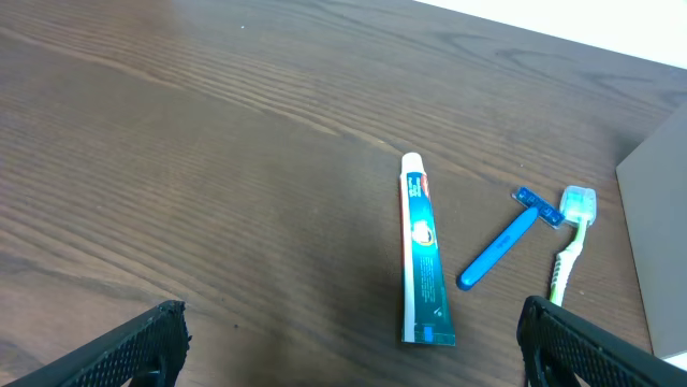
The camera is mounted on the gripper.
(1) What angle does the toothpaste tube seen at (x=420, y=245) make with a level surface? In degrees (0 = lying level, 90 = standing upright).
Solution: 6 degrees
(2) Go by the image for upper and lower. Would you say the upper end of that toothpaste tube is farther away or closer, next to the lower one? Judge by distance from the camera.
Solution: farther away
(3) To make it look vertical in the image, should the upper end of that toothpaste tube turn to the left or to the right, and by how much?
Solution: turn it 5 degrees right
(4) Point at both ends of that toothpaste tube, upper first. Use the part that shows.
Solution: (x=411, y=152) and (x=428, y=346)
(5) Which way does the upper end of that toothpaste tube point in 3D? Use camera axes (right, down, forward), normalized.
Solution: [0.04, -0.83, 0.55]
